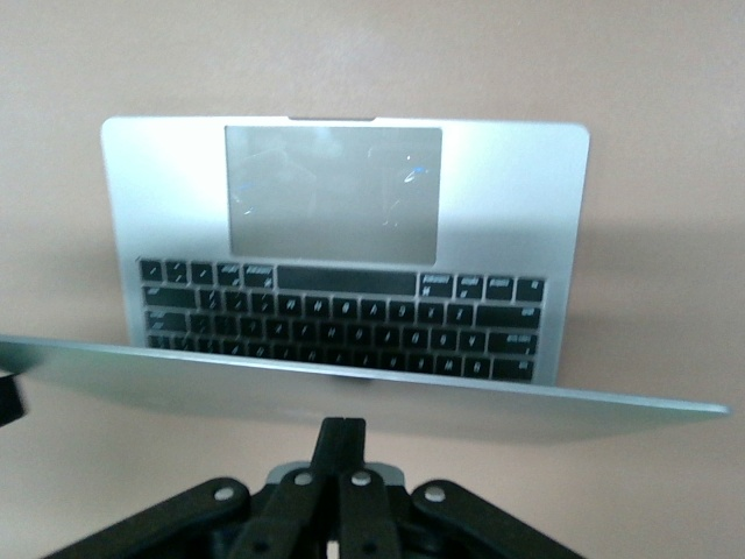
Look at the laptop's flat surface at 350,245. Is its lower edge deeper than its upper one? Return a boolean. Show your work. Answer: Normal (right, down, forward): x=-0.12, y=0.26, z=-0.96
Result: True
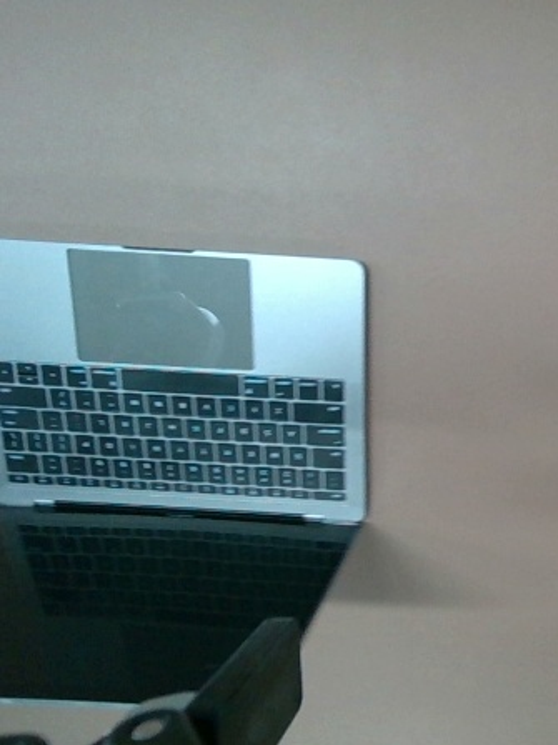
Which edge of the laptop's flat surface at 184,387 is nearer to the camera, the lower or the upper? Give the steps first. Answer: Normal (right, down, forward): x=-0.35, y=0.20, z=-0.91
Result: Upper
